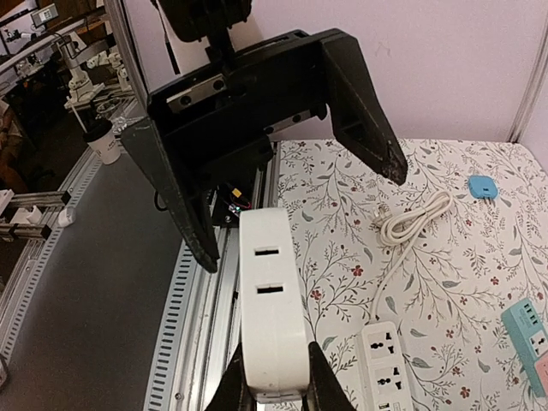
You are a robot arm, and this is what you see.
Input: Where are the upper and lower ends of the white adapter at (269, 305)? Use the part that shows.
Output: (261, 209) and (279, 402)
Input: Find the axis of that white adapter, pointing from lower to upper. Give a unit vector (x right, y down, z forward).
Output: x=-0.09, y=-0.76, z=0.65
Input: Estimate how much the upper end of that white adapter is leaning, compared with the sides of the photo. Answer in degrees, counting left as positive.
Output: 6
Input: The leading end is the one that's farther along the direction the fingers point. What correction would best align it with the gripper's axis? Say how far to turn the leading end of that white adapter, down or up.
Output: turn it down by 25°
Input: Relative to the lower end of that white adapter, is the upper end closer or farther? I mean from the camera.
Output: farther
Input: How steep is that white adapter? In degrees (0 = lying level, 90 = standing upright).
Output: 2°
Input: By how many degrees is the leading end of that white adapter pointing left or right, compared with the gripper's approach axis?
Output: left by 5°
